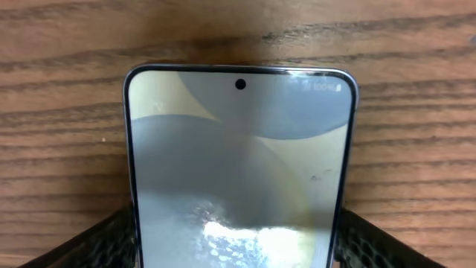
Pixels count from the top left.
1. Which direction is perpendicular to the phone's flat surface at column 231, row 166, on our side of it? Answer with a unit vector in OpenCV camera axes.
[0.00, 0.27, -0.96]
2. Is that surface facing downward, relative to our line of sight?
yes
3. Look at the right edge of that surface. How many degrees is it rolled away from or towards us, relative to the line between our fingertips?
0 degrees
